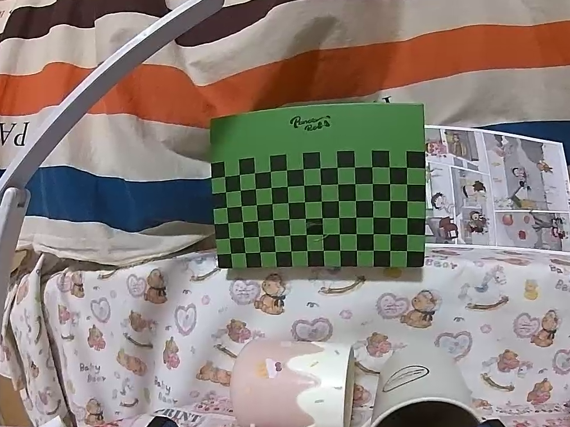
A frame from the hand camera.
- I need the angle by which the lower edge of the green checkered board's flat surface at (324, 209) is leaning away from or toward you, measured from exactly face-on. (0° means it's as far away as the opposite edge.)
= away from me by 4 degrees
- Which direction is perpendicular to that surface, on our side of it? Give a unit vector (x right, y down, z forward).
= [-0.24, 0.08, -0.97]
